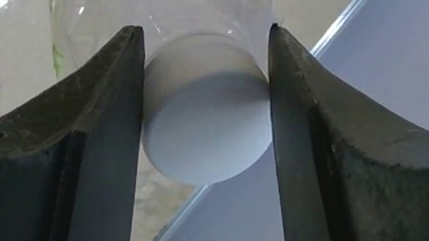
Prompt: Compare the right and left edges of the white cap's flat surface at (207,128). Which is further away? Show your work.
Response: Normal (right, down, forward): x=0.27, y=0.68, z=-0.68
Result: The right edge.

